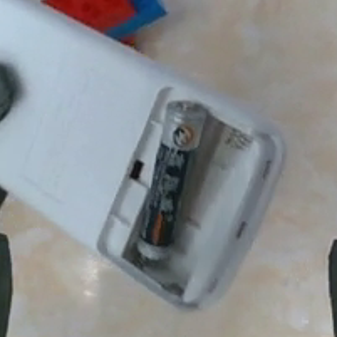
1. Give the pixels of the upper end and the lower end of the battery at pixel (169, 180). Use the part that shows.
(188, 100) and (149, 261)
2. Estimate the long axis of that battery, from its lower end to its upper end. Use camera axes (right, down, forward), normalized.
x=0.23, y=-0.94, z=-0.24
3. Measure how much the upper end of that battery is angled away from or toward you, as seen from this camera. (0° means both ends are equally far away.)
15 degrees toward me.
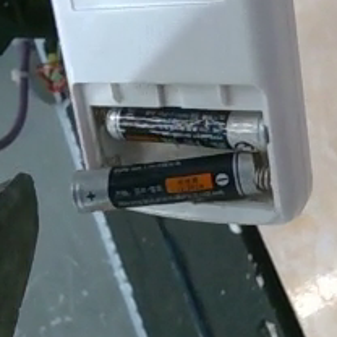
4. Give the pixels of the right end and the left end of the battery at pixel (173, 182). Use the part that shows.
(269, 171) and (73, 194)
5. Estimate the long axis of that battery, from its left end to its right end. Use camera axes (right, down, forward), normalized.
x=0.91, y=-0.11, z=-0.39
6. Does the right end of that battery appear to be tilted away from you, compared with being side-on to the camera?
No.
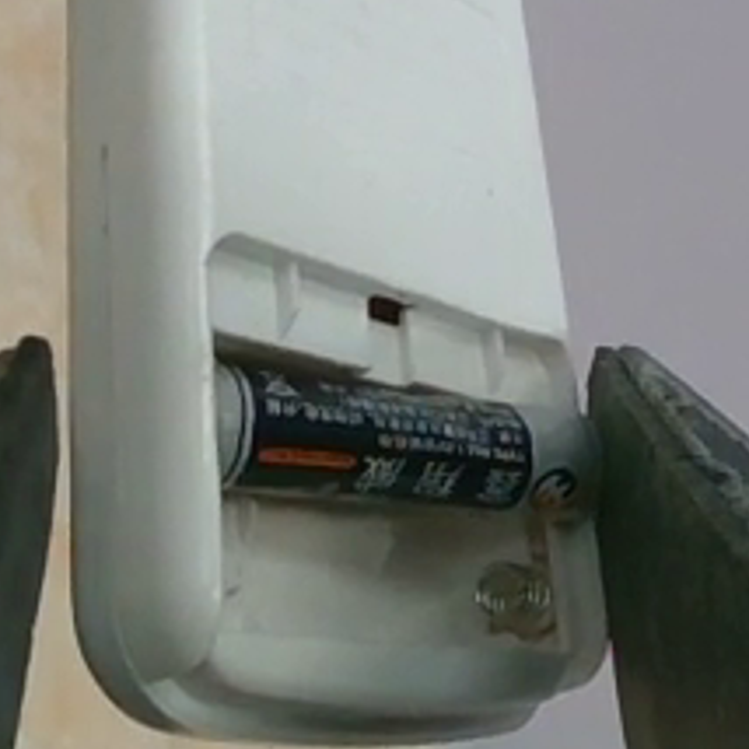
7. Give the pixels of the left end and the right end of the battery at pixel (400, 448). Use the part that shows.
(207, 429) and (595, 467)
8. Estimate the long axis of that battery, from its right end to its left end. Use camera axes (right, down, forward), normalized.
x=-0.73, y=-0.10, z=-0.67
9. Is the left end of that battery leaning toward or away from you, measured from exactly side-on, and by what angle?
44 degrees toward me.
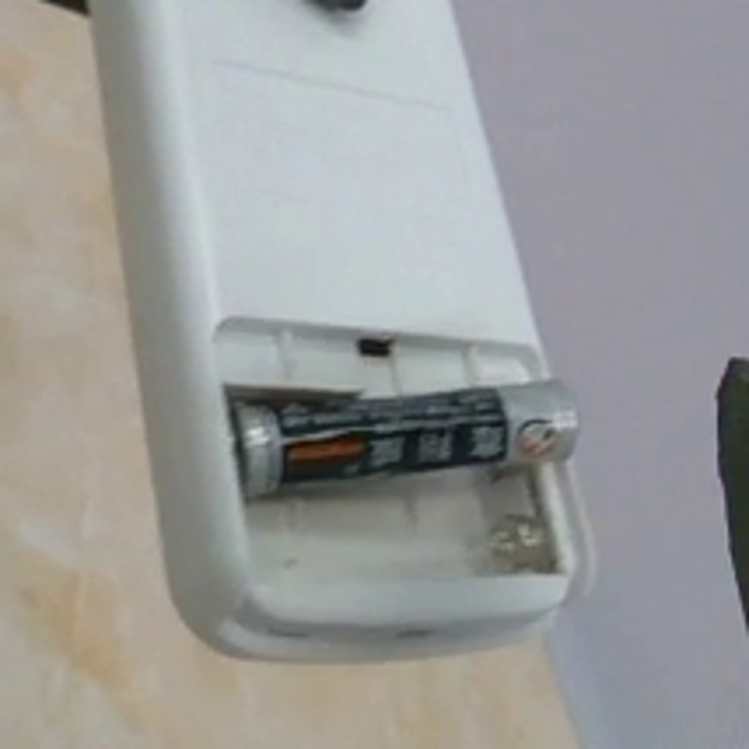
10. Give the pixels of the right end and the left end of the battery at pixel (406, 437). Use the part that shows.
(577, 421) and (236, 453)
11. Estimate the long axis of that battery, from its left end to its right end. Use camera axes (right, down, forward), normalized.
x=0.85, y=-0.06, z=0.52
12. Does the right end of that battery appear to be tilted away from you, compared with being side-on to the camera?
Yes.
